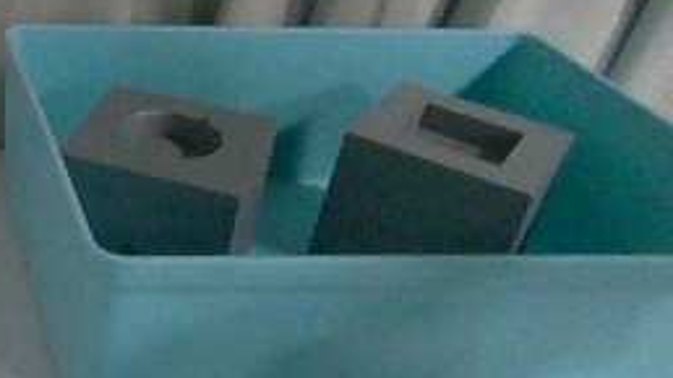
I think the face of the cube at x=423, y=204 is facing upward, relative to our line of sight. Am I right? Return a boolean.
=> false
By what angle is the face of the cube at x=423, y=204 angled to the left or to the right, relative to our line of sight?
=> to the left by 18°
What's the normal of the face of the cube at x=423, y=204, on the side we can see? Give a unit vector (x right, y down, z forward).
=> x=-0.35, y=0.36, z=-0.86
